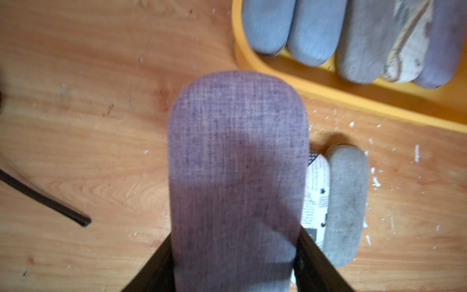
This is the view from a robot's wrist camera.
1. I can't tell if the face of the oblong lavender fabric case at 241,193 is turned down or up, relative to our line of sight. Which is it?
Down.
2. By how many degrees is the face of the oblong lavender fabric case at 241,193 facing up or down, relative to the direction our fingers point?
16° up.
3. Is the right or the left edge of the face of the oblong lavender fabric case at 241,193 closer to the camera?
The left edge.
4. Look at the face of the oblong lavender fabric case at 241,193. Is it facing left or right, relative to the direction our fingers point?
Right.
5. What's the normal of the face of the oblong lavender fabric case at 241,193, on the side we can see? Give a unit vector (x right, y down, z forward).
(0.13, 0.21, -0.97)
